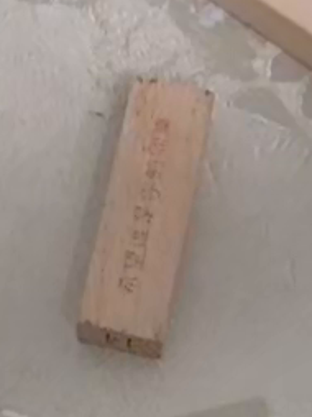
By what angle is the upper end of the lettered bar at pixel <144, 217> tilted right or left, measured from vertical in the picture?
Right by 10°
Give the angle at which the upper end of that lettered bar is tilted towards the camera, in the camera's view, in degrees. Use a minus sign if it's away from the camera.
-25
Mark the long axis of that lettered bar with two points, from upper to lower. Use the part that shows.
<169, 78> and <119, 352>
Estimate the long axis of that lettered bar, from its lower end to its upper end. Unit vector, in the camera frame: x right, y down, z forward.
[0.17, -0.89, 0.43]
